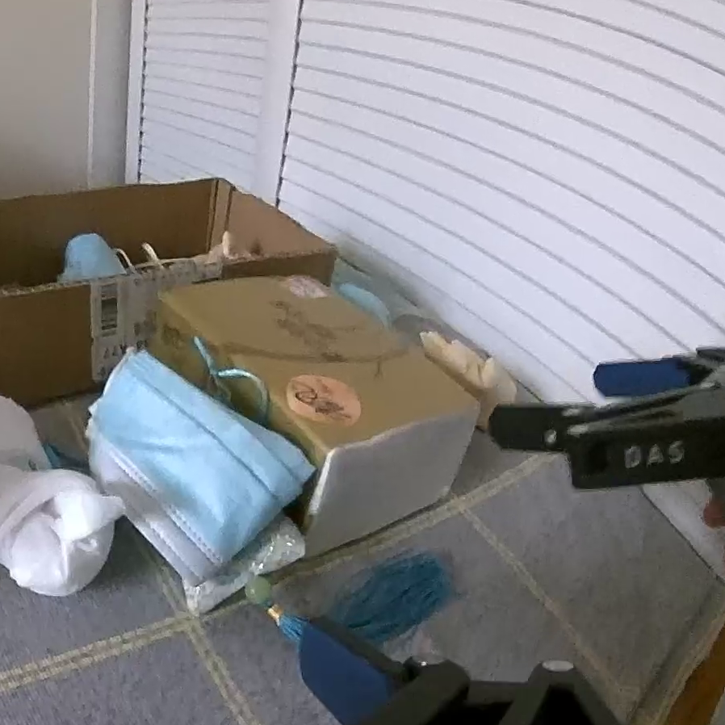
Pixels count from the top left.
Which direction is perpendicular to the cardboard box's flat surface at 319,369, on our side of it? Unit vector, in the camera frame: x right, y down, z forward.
(0.27, -0.84, -0.48)
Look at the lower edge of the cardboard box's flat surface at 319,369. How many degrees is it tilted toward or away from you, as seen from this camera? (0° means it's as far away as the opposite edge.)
59° toward.
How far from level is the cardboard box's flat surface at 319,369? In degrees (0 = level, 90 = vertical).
0°.
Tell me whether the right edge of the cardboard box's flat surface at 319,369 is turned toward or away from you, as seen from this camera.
Away.
